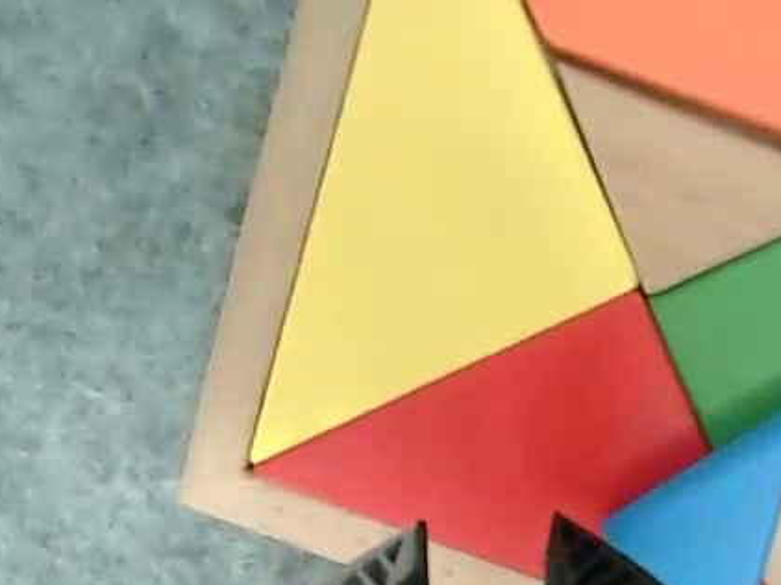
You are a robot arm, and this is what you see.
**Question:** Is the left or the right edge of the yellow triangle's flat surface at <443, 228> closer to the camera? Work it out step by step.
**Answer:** Normal (right, down, forward): [-0.25, 0.09, -0.96]
Result: Right

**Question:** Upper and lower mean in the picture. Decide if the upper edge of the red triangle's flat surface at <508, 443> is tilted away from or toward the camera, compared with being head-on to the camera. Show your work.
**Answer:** Normal (right, down, forward): [-0.24, 0.10, -0.97]
Result: Toward

